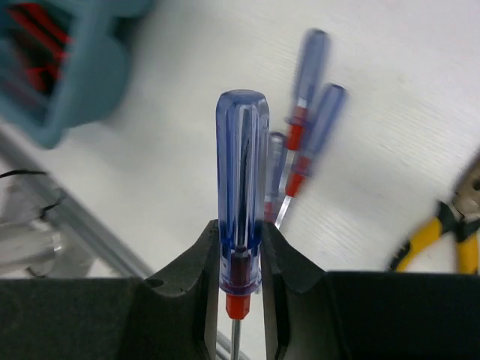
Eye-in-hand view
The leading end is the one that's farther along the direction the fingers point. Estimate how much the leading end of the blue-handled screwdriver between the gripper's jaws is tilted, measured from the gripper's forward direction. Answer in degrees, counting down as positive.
-70
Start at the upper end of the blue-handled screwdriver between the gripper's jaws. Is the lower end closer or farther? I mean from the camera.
farther
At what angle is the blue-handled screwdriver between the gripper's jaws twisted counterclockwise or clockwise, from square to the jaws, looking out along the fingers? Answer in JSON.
{"direction": "clockwise", "degrees": 3}
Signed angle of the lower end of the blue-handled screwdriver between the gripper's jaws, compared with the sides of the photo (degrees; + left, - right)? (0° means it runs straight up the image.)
2
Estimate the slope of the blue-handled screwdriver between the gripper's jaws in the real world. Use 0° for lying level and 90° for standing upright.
21 deg
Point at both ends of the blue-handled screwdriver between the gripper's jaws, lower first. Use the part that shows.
234,358 and 246,90
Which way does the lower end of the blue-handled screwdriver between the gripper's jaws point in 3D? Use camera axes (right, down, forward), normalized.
(-0.03, 0.88, 0.47)
